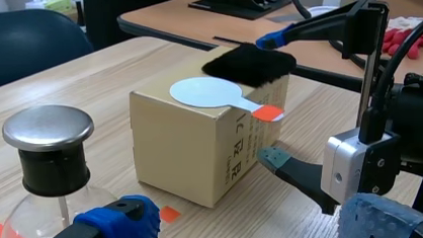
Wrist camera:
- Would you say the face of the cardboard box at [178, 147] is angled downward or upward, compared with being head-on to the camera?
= Down
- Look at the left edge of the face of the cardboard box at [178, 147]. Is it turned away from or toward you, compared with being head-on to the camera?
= Away
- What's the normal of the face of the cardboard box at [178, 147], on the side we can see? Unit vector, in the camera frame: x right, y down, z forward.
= x=-0.50, y=0.37, z=-0.78
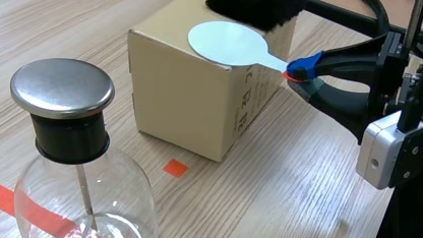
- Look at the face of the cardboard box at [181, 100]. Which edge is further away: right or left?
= Left
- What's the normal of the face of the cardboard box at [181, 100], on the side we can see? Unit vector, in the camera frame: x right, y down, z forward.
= x=-0.46, y=0.50, z=-0.73
